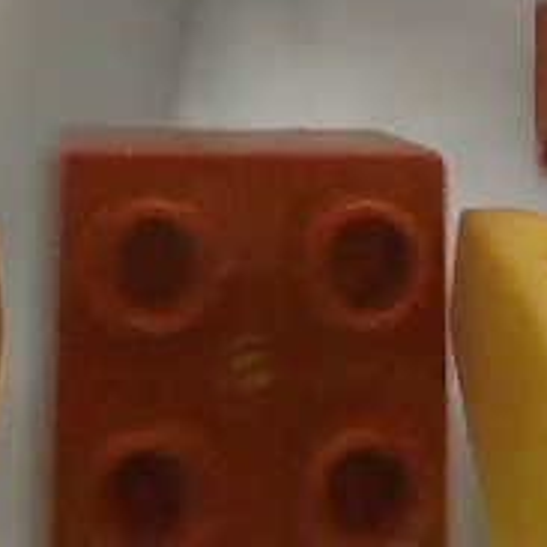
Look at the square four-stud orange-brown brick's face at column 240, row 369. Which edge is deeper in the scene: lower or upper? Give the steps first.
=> Normal (right, down, forward): x=0.03, y=0.25, z=-0.97
Result: the lower edge
